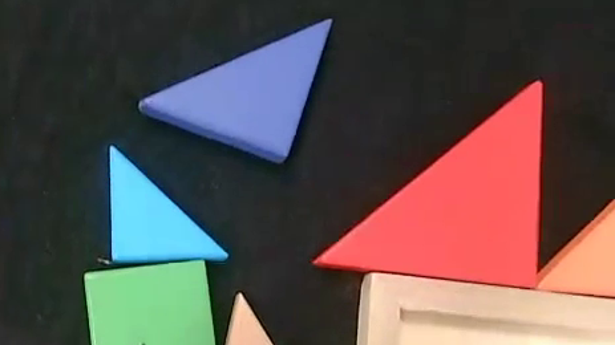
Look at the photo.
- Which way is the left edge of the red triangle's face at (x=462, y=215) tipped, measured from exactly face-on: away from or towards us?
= towards
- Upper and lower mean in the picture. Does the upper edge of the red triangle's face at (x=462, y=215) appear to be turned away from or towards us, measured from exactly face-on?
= away
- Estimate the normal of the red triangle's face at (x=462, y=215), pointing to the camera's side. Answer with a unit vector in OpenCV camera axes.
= x=0.27, y=-0.28, z=-0.92
